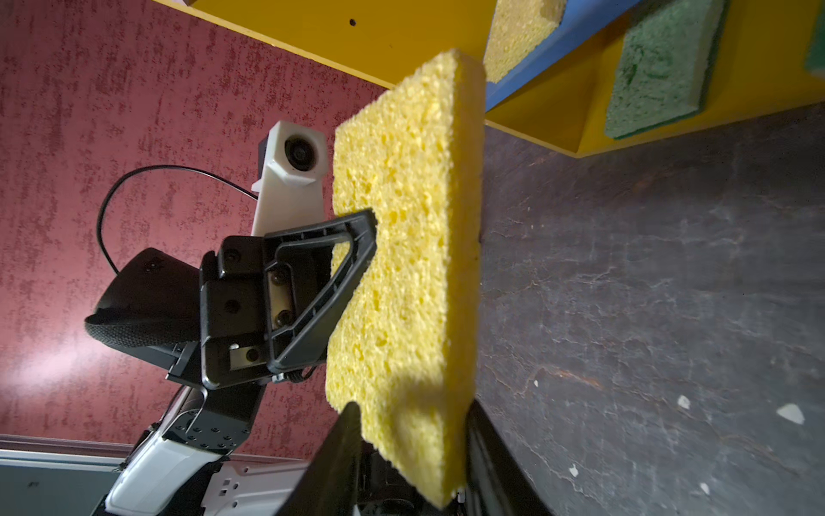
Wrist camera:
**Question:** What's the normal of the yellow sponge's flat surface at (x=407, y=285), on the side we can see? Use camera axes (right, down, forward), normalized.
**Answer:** (-0.78, -0.01, -0.62)

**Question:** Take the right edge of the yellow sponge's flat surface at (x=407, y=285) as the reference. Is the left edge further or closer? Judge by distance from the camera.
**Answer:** Further

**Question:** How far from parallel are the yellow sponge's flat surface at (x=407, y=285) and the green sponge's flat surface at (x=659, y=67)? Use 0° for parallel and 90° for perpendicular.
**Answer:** 28 degrees

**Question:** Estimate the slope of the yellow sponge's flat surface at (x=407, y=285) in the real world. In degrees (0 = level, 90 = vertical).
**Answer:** 27 degrees

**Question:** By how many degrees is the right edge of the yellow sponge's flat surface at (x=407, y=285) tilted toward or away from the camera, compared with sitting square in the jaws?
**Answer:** Toward by 53 degrees

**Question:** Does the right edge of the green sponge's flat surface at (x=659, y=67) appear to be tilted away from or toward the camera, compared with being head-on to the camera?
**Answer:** Toward

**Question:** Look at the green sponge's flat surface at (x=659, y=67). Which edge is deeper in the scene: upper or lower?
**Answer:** Upper

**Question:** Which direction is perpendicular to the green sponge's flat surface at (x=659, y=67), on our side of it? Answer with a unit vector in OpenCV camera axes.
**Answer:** (-0.96, -0.21, -0.21)

